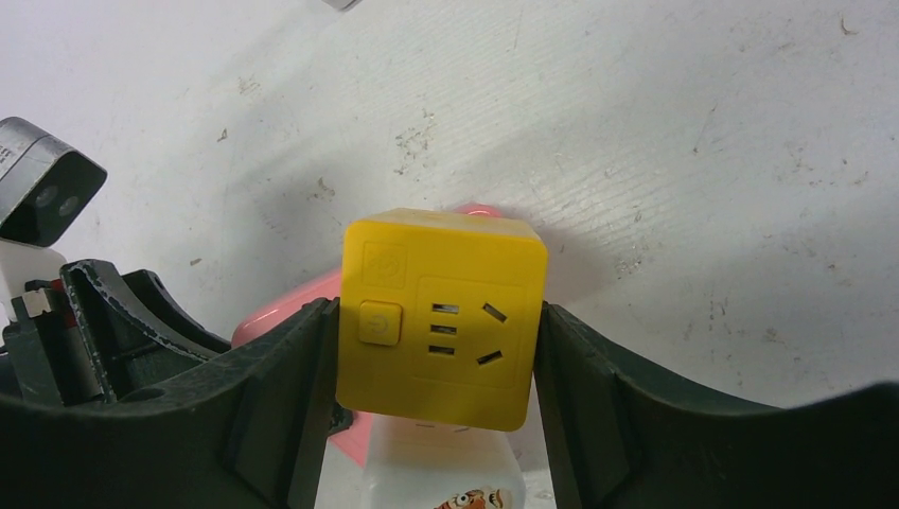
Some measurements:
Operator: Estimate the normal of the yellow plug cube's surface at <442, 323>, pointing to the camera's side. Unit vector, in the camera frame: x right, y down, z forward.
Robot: (-0.11, 0.15, -0.98)
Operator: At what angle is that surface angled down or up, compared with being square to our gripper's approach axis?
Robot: 41 degrees up
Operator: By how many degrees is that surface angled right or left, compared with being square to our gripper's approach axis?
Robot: 9 degrees left
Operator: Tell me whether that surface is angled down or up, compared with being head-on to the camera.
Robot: Down
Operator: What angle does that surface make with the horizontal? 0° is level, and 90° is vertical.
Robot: 20 degrees
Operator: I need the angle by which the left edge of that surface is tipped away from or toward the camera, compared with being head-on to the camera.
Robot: 7 degrees away from the camera
